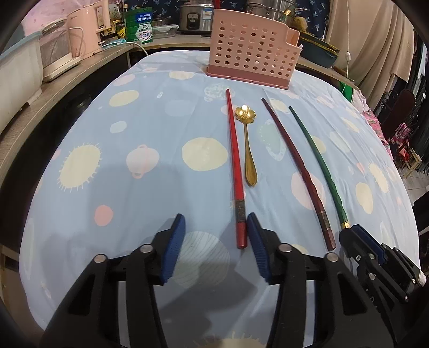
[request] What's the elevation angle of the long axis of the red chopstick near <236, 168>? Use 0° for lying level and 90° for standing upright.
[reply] 0°
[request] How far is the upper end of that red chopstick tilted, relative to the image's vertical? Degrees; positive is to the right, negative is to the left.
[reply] -5
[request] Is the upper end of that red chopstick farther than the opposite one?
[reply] yes
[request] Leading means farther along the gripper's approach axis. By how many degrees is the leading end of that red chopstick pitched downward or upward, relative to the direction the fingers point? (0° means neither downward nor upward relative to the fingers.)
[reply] 40° up
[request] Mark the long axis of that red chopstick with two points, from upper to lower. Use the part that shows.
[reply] <227, 88> and <242, 248>
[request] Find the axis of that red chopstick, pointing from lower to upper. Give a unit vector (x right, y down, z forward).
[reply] x=0.00, y=-0.82, z=0.57
